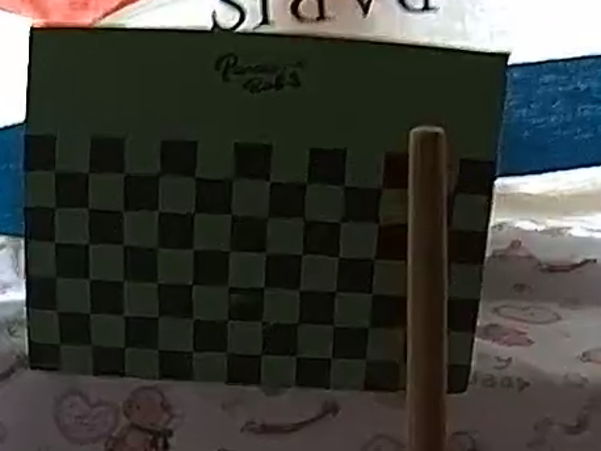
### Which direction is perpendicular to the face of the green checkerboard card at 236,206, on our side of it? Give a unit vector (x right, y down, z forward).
x=-0.01, y=0.22, z=-0.98

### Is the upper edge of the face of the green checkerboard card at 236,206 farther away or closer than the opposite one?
closer

